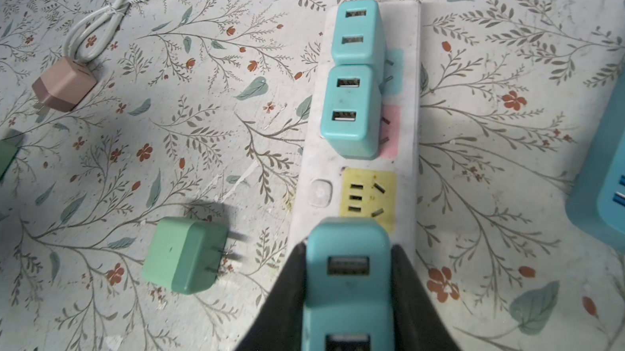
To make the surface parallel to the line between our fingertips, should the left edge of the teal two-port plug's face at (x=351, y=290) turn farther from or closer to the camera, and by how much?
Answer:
turn it 3 degrees closer to the camera
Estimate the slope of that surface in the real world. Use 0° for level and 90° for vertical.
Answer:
15 degrees
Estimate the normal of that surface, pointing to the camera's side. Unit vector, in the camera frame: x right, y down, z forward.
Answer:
(-0.18, 0.03, -0.98)
